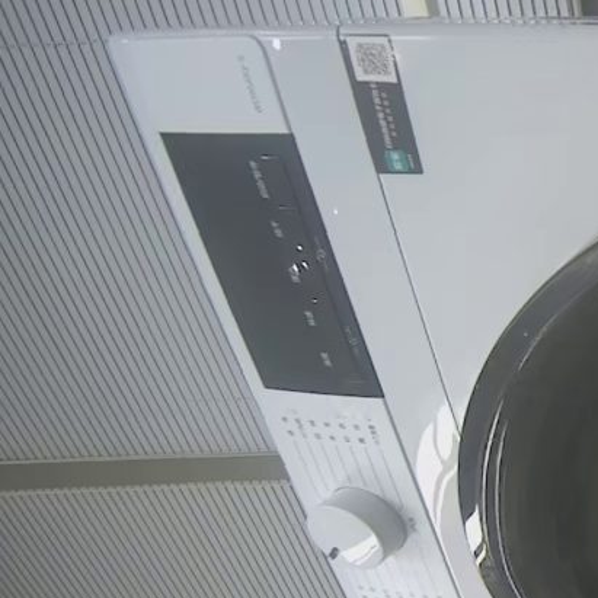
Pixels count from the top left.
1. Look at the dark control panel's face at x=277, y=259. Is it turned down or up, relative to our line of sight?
Down
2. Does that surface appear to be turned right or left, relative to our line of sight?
Left
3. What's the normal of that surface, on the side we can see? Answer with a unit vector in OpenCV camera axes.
(-0.57, 0.40, -0.72)
